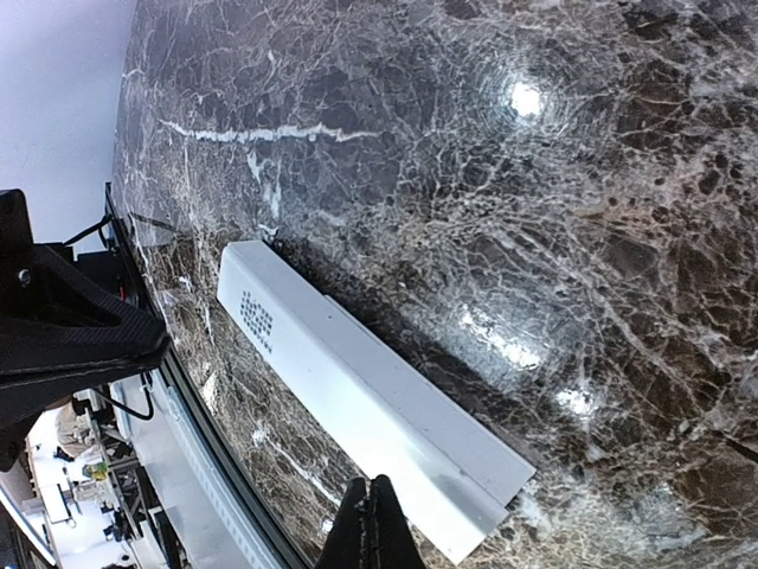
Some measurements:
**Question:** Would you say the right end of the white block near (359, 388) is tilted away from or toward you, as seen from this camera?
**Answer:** toward me

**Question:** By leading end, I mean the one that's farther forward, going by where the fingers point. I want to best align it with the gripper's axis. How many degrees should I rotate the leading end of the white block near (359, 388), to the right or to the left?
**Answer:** turn it 42 deg to the right

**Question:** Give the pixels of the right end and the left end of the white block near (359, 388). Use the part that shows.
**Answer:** (502, 521) and (225, 247)

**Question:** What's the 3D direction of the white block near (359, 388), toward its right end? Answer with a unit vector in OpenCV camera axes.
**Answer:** x=0.66, y=0.51, z=-0.55

